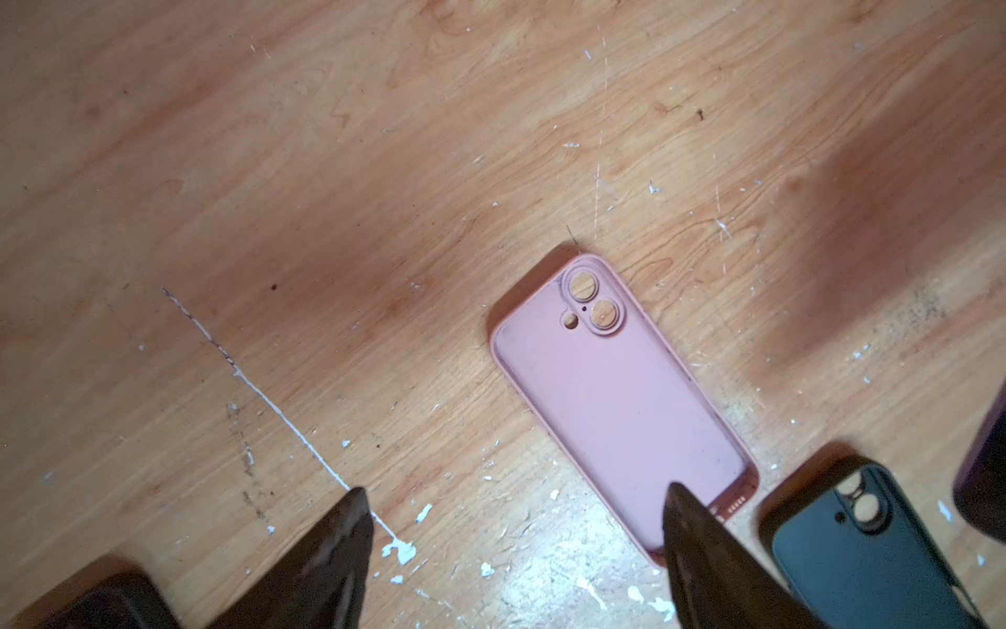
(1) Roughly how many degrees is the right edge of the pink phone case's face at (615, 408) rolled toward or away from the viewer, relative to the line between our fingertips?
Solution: away from the viewer by 2°
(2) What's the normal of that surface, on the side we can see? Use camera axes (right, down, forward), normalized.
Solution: (0.02, 0.03, -1.00)
